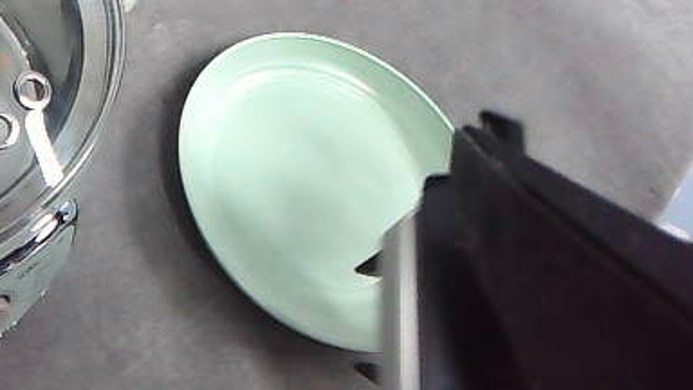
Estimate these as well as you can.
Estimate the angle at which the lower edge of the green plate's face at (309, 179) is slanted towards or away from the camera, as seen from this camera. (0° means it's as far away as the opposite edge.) 28° towards.
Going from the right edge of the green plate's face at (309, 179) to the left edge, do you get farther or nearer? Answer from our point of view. Nearer.
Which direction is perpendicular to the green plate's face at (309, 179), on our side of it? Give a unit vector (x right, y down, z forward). (0.45, -0.42, -0.79)
